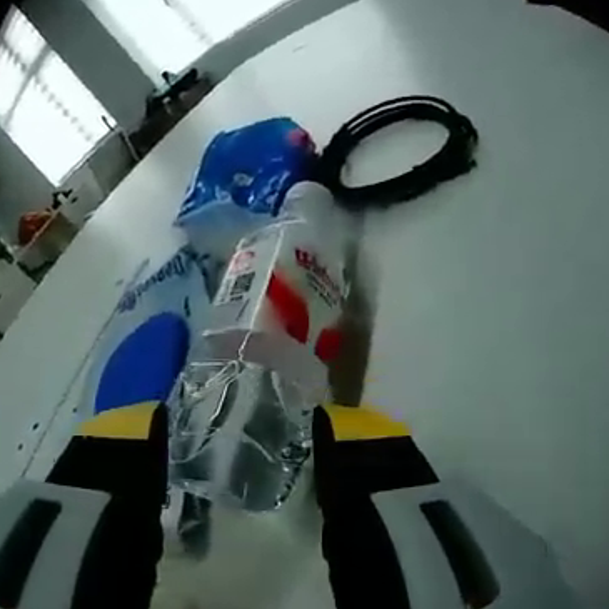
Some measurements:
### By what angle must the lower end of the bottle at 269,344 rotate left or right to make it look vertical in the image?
turn it 18° right

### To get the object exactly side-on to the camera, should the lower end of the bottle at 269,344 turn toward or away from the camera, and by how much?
turn it 30° away from the camera

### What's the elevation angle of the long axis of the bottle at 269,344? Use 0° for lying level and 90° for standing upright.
1°

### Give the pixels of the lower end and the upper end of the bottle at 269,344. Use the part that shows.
216,501 and 316,184

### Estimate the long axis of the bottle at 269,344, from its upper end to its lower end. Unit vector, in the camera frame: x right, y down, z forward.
(-0.21, 0.83, -0.52)

